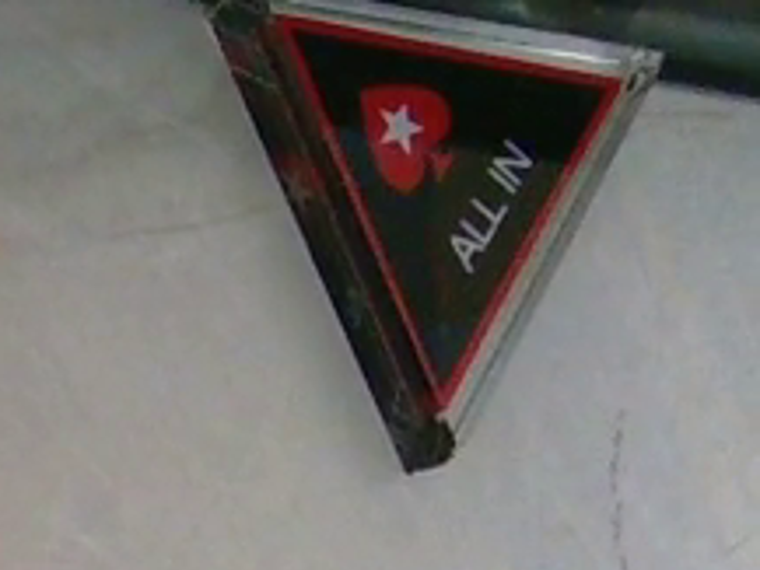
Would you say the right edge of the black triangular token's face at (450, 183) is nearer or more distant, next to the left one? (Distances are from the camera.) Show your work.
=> Normal (right, down, forward): (0.65, -0.27, -0.71)
Result: more distant
